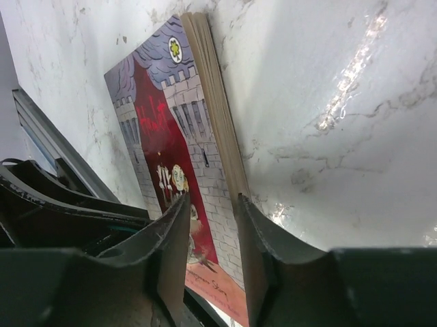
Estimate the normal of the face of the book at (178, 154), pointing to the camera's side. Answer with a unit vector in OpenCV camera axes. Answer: (-0.73, 0.31, -0.61)
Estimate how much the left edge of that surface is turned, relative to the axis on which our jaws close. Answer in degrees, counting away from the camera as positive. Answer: 48
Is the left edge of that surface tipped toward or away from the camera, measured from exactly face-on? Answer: away
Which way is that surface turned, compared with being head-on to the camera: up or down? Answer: down
